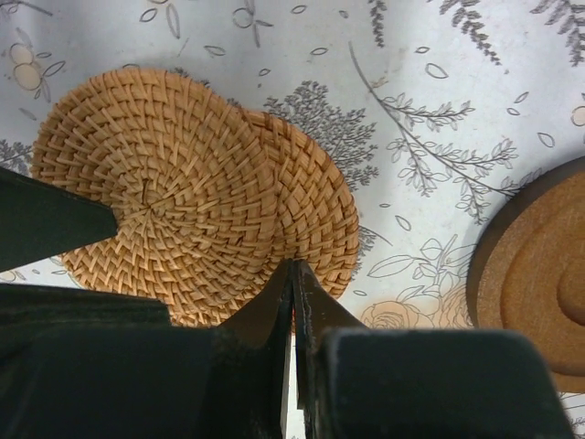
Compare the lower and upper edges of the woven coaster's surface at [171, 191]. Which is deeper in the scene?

Lower.

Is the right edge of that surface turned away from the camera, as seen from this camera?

No.

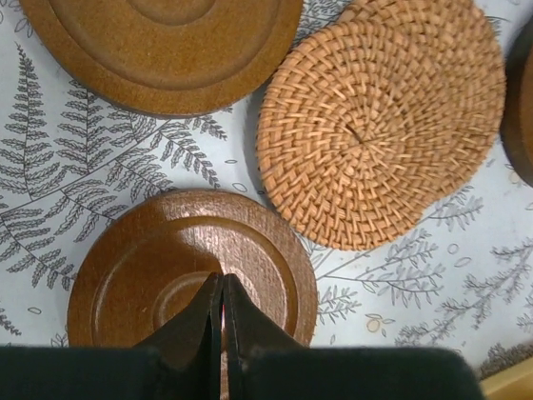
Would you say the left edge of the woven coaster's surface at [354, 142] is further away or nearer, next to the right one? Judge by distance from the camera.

Nearer.

